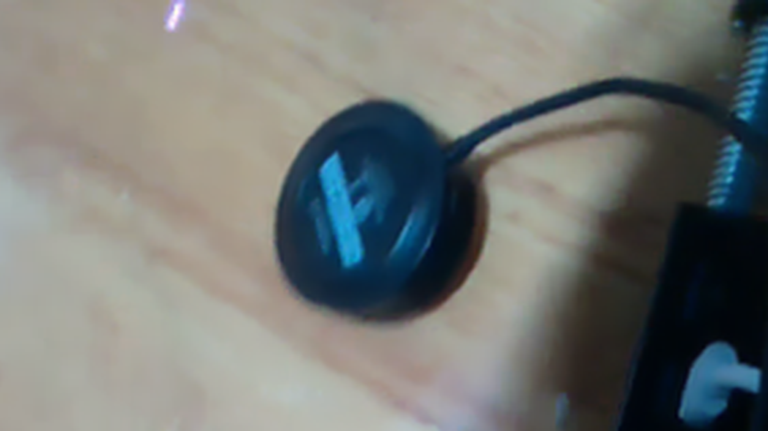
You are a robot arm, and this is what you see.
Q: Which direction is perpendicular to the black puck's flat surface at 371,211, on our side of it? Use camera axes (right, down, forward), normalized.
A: (-0.56, -0.35, -0.75)
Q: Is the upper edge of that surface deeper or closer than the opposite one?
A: Deeper
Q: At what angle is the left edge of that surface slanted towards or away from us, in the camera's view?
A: Away from us by 38°
